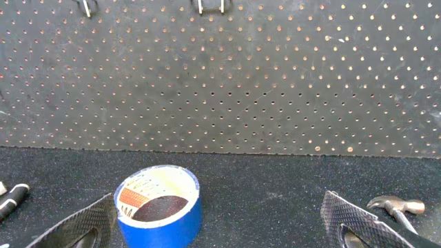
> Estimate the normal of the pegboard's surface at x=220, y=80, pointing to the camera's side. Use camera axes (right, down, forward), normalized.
x=-0.07, y=0.41, z=-0.91
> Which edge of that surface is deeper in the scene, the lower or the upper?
Lower.
